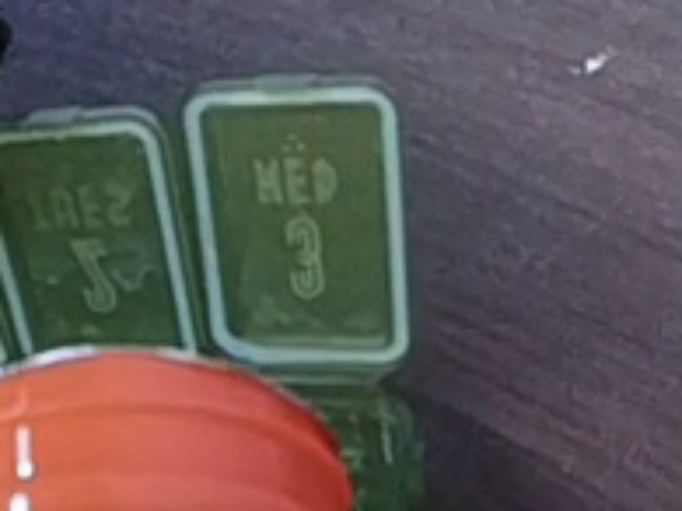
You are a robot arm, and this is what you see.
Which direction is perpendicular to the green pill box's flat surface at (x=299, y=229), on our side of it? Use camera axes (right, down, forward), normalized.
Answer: [-0.10, 0.38, -0.92]
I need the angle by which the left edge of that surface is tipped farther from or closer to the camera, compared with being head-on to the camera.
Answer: Farther from the camera by 8°
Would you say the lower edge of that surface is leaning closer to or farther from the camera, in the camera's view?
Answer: Farther from the camera
